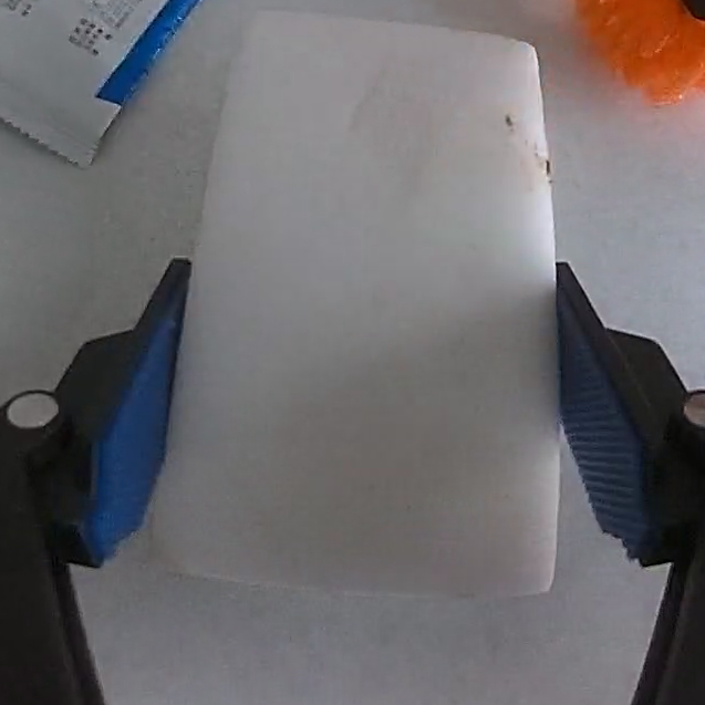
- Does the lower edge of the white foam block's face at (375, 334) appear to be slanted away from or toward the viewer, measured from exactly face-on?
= Toward
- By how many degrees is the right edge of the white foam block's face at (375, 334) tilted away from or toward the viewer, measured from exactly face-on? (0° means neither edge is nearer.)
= 4° away
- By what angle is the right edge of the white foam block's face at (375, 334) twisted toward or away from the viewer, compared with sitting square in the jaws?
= 2° away
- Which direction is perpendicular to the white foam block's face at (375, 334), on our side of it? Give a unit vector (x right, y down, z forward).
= x=0.04, y=-0.18, z=-0.98
